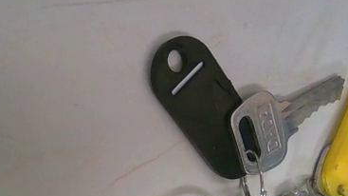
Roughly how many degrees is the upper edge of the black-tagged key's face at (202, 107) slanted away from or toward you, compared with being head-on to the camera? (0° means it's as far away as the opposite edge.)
0 degrees

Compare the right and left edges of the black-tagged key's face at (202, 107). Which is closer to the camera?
the left edge

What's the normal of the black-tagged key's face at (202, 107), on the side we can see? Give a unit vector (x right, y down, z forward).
(0.44, -0.03, -0.90)

